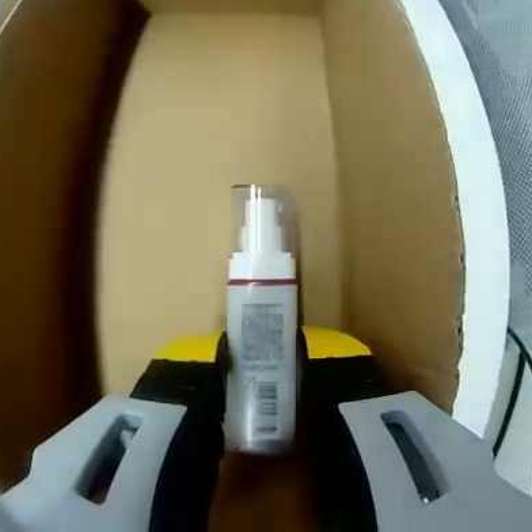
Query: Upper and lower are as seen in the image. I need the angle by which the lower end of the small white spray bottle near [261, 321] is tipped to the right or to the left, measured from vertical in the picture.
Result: 1° to the left
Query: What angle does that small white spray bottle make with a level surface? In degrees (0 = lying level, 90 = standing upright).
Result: 12°
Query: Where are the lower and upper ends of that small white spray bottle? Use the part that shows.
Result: [258, 454] and [264, 186]
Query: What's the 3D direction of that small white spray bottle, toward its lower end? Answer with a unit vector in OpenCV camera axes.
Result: (-0.02, 0.97, -0.22)
